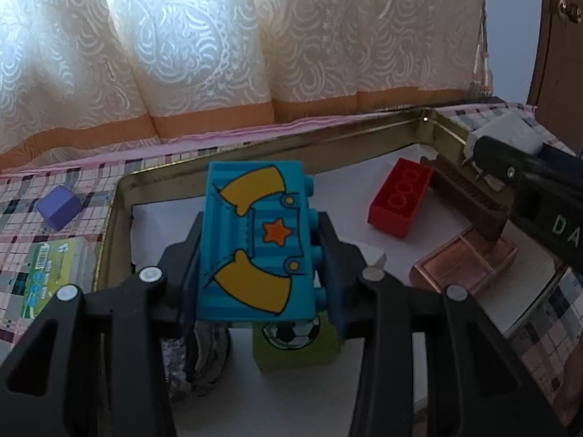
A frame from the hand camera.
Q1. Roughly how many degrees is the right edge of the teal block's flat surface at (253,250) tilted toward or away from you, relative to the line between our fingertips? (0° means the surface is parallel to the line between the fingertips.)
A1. 0°

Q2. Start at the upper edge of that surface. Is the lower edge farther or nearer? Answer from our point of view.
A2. Nearer

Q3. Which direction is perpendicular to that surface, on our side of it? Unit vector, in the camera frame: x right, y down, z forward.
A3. x=0.09, y=-0.44, z=-0.89

